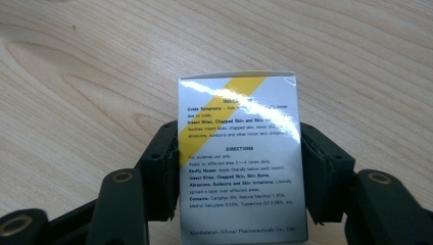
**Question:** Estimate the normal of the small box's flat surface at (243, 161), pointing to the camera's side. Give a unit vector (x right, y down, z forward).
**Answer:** (-0.01, -0.12, -0.99)

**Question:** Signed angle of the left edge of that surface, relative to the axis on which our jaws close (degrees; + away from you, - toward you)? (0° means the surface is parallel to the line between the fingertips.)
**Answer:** 1

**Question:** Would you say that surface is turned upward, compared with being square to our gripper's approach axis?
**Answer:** yes

